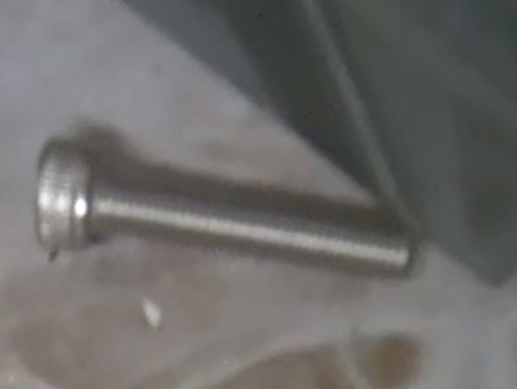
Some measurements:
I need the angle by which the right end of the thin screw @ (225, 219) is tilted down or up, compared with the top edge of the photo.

9° down

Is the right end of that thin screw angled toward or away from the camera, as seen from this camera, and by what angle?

4° toward

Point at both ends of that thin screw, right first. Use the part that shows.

(416, 249) and (36, 189)

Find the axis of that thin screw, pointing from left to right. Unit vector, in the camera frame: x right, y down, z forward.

x=0.99, y=0.16, z=-0.05

